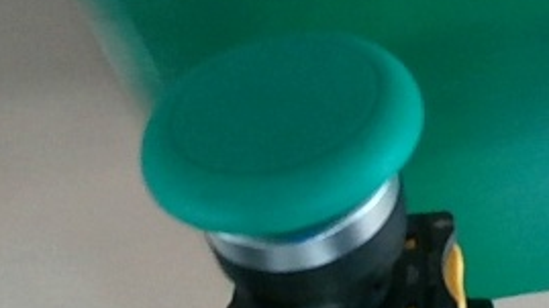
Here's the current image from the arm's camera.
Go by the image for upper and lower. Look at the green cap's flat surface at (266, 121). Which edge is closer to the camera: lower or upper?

the lower edge

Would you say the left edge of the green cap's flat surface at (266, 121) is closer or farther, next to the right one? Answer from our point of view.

farther

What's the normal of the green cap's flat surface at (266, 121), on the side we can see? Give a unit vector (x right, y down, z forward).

x=-0.22, y=-0.65, z=-0.73

